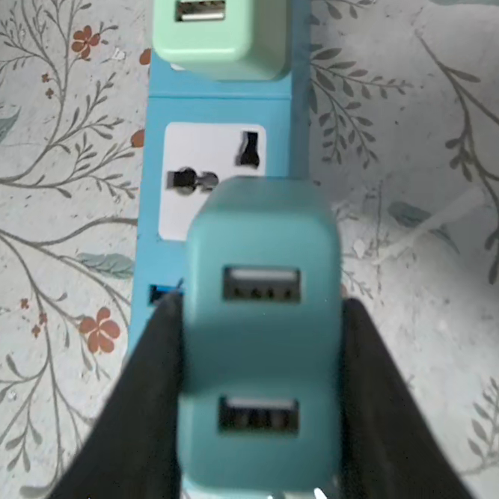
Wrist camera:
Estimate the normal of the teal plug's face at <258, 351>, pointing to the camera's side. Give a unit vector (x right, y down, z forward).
(-0.08, 0.25, -0.97)

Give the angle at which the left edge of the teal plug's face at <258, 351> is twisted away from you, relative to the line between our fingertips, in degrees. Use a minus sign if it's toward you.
4

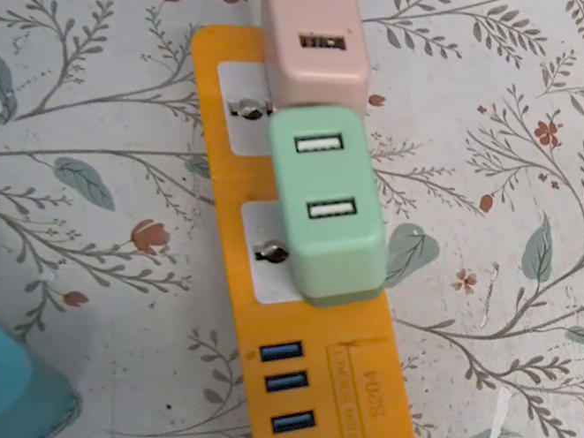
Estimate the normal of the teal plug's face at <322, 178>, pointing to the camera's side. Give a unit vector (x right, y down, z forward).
(-0.08, -0.41, -0.91)

